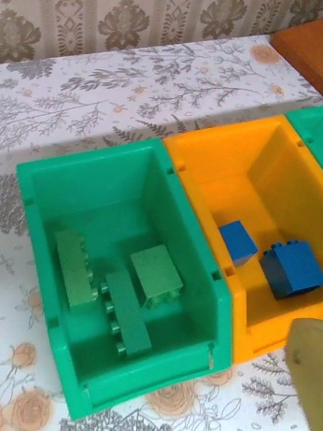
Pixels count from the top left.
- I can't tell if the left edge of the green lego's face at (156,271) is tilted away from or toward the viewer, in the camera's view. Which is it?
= Toward
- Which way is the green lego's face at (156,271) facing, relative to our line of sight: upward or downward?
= Up
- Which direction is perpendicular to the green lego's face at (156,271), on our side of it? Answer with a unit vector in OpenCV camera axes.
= x=0.16, y=-0.47, z=-0.87
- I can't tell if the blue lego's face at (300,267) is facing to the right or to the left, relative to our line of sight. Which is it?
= Right
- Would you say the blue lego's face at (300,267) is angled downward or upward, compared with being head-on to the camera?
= Up
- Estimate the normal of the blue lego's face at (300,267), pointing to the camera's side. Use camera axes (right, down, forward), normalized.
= x=0.09, y=-0.44, z=-0.89
